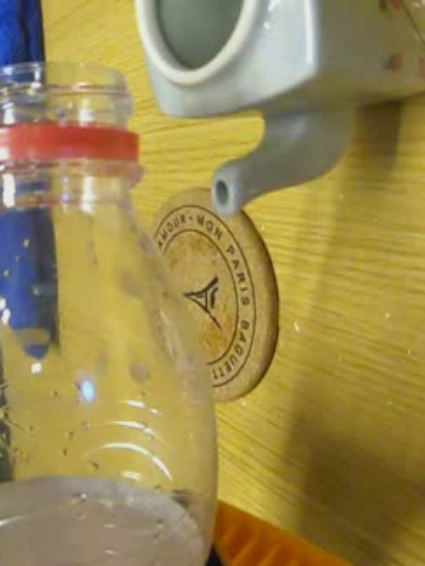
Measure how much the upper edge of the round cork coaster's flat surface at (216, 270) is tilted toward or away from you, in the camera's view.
Toward me by 6°.
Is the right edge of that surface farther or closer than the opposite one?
Closer.
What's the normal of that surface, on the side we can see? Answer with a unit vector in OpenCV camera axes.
x=-0.81, y=0.07, z=-0.59
